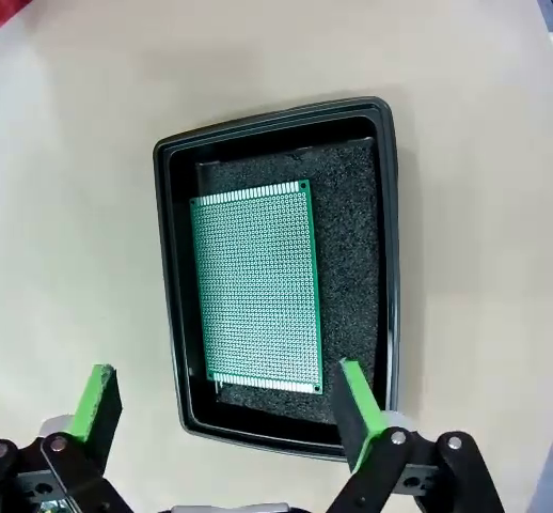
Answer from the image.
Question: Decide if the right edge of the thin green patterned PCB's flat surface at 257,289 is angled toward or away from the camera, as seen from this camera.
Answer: Toward.

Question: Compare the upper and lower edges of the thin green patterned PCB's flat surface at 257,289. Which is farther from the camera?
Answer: Lower.

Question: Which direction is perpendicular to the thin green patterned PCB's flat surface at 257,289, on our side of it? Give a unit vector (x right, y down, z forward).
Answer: (-0.36, 0.07, -0.93)

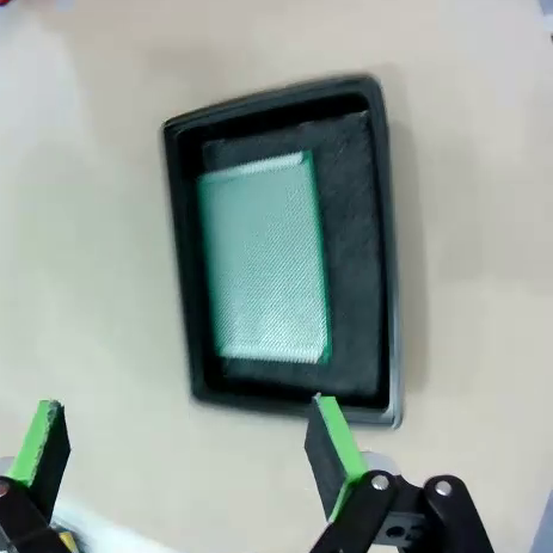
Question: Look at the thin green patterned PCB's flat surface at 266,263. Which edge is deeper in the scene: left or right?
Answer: Left.

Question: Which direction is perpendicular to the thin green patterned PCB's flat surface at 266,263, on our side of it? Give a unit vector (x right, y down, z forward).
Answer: (-0.40, 0.09, -0.91)

